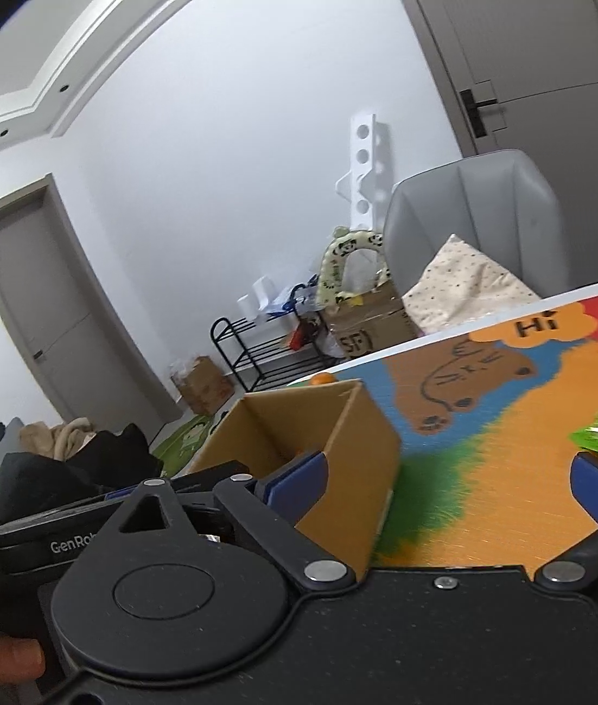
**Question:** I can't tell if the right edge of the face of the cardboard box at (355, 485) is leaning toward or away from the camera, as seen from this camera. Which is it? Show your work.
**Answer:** Normal (right, down, forward): (0.70, -0.25, -0.66)
Result: Away.

